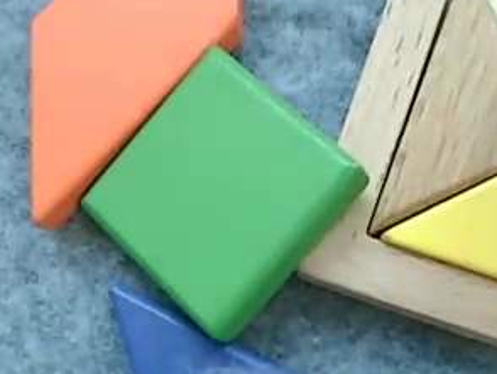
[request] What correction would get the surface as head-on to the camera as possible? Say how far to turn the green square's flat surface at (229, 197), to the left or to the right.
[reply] turn it 25° to the right
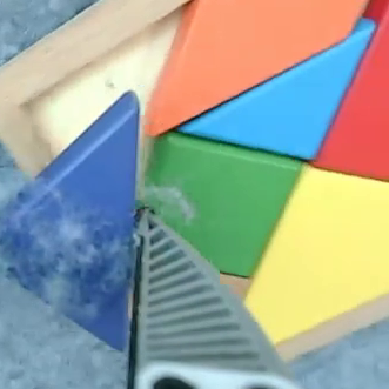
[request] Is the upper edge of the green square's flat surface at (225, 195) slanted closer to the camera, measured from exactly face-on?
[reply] yes
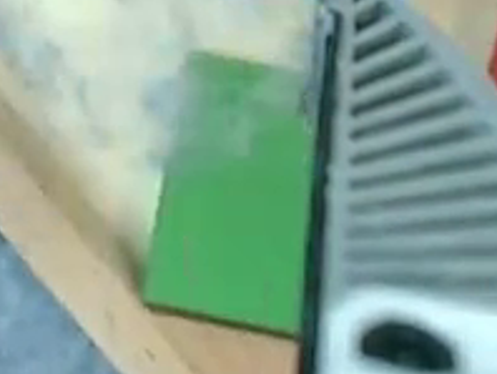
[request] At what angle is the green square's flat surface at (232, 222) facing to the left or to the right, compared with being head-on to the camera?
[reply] 5° to the left
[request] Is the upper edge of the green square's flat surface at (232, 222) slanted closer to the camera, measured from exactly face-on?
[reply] yes
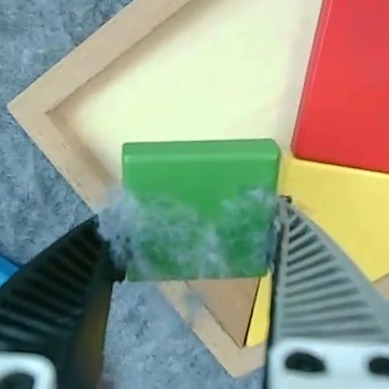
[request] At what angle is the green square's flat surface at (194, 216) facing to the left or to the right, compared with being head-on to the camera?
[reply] 3° to the right
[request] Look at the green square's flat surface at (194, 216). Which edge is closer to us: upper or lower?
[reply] the upper edge
